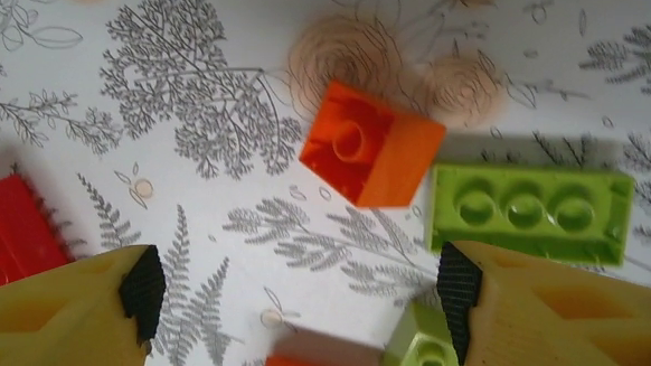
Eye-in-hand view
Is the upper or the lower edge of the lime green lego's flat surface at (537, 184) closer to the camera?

upper

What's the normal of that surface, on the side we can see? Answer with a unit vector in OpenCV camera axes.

(-0.08, 0.34, -0.94)

